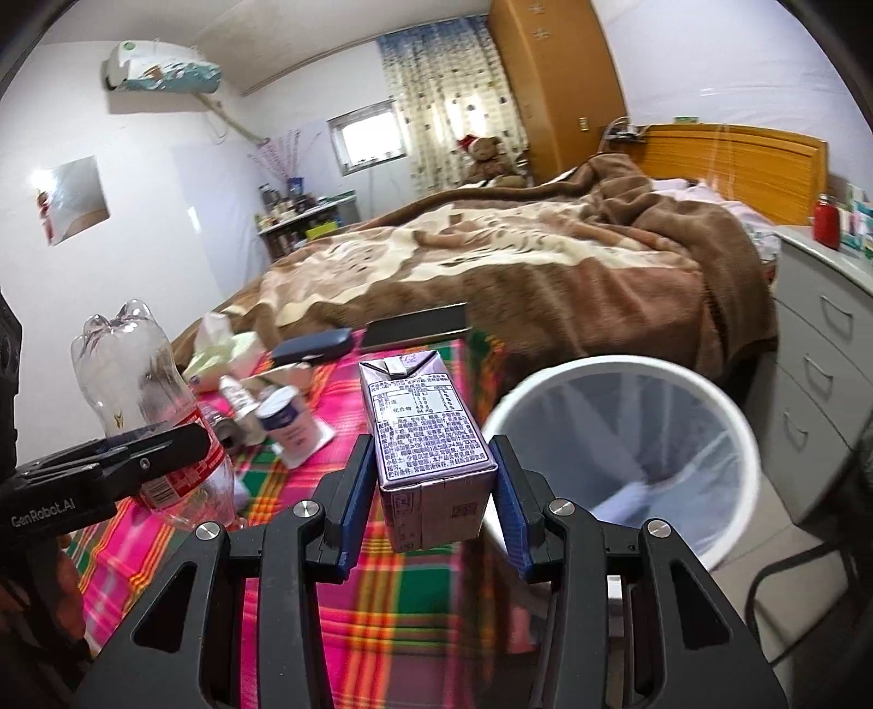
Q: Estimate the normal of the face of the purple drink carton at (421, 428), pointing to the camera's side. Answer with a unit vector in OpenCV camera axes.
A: x=0.00, y=-0.81, z=-0.59
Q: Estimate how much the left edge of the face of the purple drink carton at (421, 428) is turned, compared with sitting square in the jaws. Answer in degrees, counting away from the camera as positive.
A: 1
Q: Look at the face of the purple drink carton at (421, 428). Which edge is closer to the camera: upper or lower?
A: the lower edge
